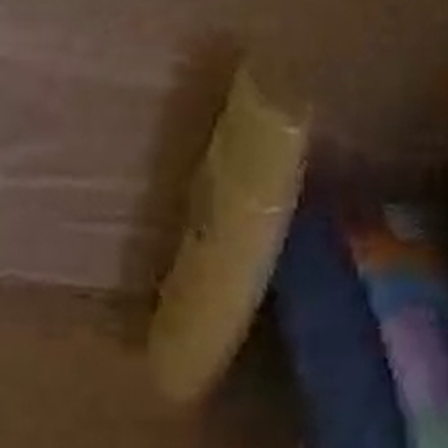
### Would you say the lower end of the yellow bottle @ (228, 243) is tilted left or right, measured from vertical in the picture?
left

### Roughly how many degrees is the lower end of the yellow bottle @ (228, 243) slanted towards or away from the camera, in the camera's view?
away from the camera by 31°

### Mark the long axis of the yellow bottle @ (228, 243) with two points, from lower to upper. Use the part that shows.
(171, 405) and (273, 78)

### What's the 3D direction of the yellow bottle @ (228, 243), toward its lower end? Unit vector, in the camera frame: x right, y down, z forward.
[-0.27, 0.83, 0.50]

